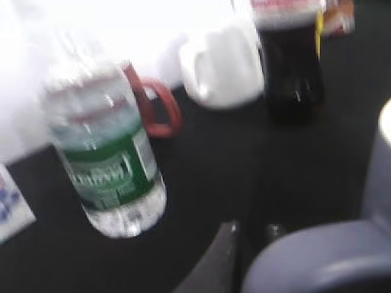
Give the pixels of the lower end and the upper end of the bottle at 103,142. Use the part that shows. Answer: 134,236 and 69,42
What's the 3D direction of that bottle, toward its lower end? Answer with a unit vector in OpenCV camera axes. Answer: [0.20, 0.90, 0.40]
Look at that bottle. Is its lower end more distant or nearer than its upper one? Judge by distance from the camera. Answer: more distant
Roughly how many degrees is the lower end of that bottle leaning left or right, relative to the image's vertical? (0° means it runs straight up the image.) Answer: 19 degrees right
